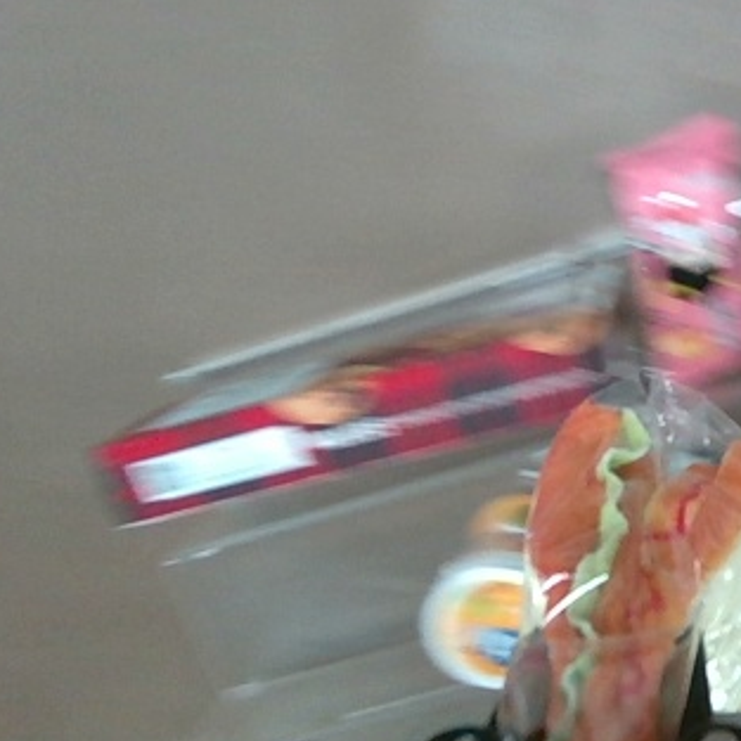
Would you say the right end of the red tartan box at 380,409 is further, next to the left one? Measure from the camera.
Nope
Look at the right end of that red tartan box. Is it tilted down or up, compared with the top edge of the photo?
Up
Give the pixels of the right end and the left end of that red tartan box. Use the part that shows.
616,346 and 103,483
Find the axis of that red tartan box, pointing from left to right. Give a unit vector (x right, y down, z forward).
(0.90, -0.25, -0.36)
